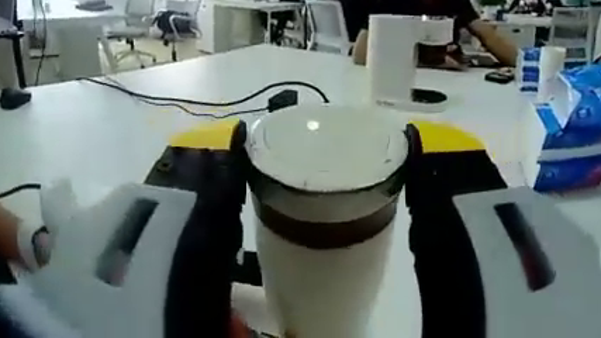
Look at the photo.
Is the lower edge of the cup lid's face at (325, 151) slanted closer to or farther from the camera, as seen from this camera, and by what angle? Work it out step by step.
Normal (right, down, forward): (0.03, -0.63, -0.77)
Result: 43° closer to the camera

